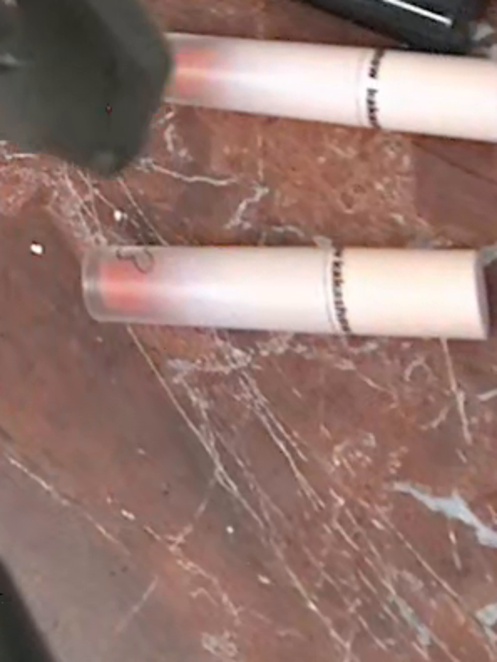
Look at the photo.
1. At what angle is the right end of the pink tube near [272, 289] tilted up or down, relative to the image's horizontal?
Down by 2 degrees.
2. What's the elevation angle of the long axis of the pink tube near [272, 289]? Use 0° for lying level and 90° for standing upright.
2 degrees.
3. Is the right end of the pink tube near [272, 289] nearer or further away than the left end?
Nearer.
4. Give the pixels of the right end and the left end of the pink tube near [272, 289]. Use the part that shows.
[485, 297] and [82, 283]
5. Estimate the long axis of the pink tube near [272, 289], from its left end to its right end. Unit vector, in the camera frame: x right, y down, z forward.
(0.96, 0.00, -0.29)
